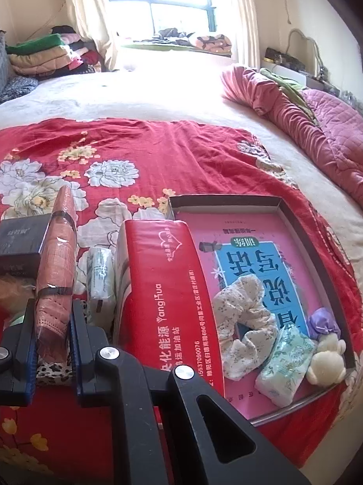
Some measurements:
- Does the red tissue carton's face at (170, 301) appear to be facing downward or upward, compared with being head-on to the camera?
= upward
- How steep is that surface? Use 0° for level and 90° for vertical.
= 4°
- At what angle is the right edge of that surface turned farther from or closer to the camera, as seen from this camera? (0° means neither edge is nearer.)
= farther from the camera by 17°
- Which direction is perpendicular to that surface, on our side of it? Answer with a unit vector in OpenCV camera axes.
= (0.26, -0.68, -0.69)
